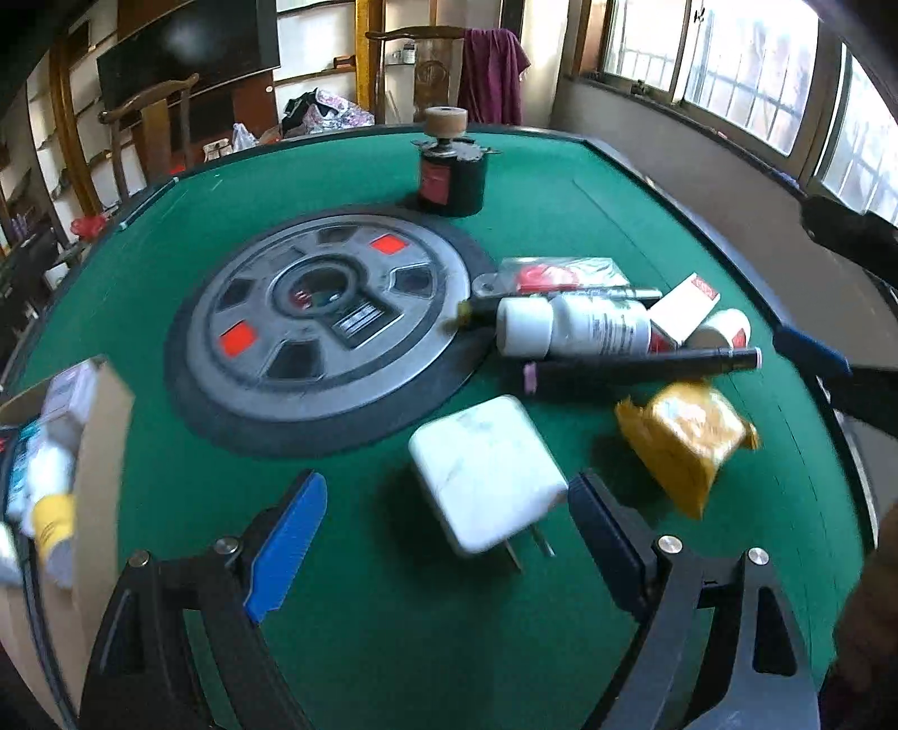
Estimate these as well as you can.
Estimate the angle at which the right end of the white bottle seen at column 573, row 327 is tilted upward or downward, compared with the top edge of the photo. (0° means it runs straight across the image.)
2° up
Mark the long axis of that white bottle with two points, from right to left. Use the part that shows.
column 650, row 326 and column 496, row 330
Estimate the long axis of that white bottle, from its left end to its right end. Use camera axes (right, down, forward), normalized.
(1.00, -0.06, -0.05)
